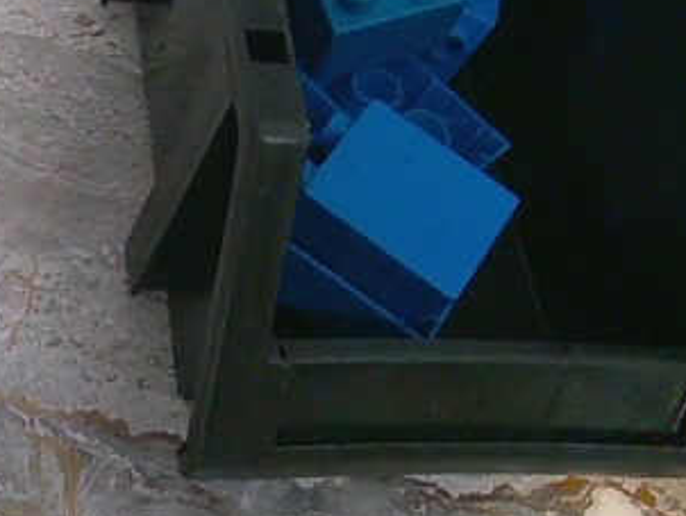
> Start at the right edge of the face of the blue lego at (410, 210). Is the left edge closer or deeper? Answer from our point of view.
closer
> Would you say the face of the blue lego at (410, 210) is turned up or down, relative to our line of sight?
up
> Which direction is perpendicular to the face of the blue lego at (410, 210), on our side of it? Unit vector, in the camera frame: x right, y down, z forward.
[0.37, -0.41, -0.83]
